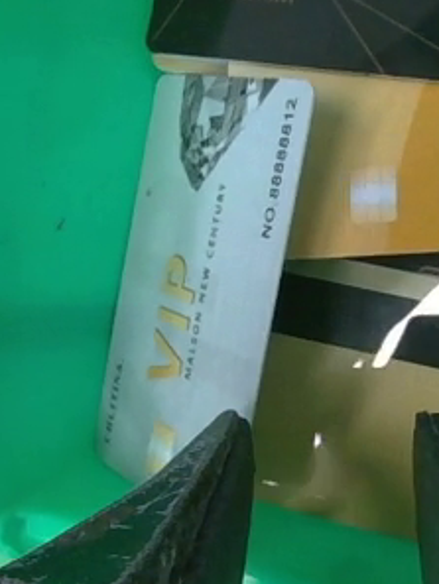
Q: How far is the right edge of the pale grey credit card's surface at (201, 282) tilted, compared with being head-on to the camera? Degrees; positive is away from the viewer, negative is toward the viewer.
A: -47
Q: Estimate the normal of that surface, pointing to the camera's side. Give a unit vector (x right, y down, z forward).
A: x=-0.72, y=-0.05, z=-0.70
